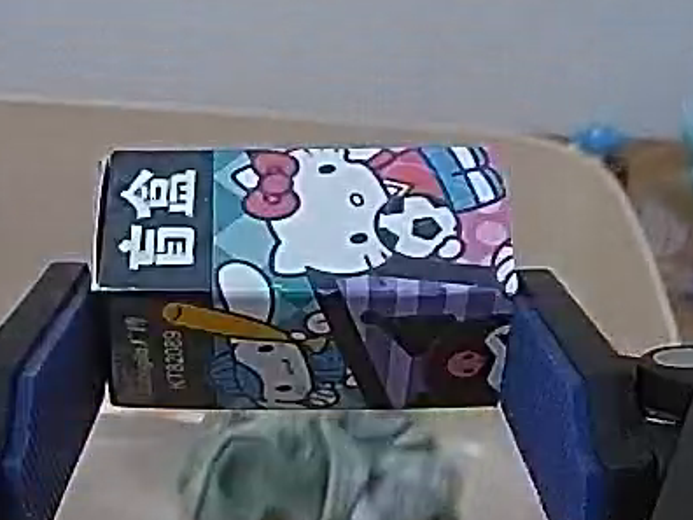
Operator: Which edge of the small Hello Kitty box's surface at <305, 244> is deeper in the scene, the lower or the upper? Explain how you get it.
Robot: Normal (right, down, forward): x=0.05, y=-0.67, z=-0.74
Result: upper
